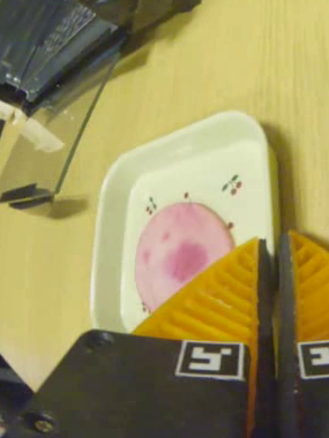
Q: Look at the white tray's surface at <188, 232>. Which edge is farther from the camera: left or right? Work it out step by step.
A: Normal (right, down, forward): x=-0.77, y=-0.22, z=-0.60
Result: The left edge.
